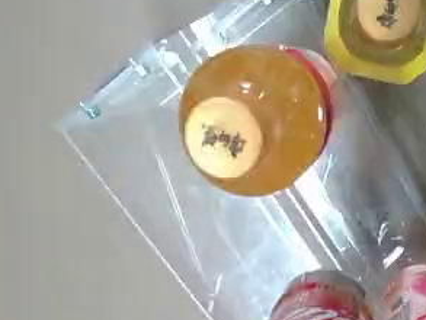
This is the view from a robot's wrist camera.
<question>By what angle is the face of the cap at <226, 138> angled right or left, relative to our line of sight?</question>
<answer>left by 16 degrees</answer>
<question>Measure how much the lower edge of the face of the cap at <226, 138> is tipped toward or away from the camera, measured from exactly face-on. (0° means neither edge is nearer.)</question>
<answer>away by 11 degrees</answer>
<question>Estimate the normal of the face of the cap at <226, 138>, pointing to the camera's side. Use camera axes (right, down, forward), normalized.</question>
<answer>[-0.29, 0.21, -0.93]</answer>
